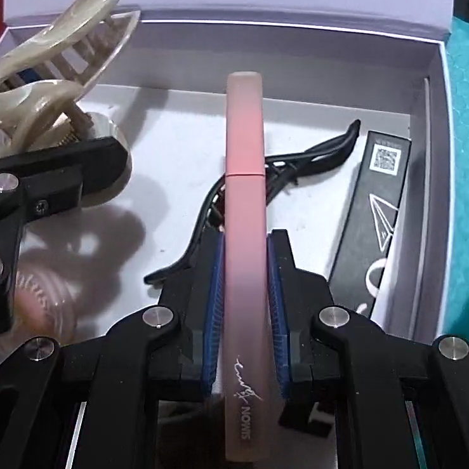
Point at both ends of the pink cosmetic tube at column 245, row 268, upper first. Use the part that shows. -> column 244, row 72 and column 247, row 461
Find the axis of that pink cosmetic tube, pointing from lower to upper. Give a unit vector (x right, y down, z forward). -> x=0.00, y=-0.99, z=0.17
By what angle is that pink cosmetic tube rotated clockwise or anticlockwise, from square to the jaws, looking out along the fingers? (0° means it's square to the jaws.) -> 1° anticlockwise
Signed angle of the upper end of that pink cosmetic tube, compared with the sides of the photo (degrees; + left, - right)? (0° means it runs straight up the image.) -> 0
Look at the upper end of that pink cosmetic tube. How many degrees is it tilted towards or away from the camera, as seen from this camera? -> 6° away from the camera
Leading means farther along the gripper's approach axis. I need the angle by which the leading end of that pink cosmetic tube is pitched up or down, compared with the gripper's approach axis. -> 51° up
